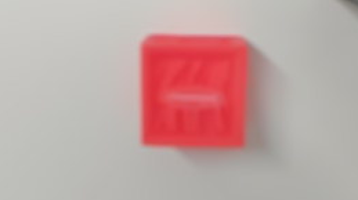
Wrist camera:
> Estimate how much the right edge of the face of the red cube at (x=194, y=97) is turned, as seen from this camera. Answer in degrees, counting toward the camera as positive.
0
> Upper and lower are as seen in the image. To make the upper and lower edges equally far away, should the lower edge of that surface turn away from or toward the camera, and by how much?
Turn it 5° toward the camera.
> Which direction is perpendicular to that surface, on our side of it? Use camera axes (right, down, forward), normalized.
[-0.01, 0.10, -1.00]
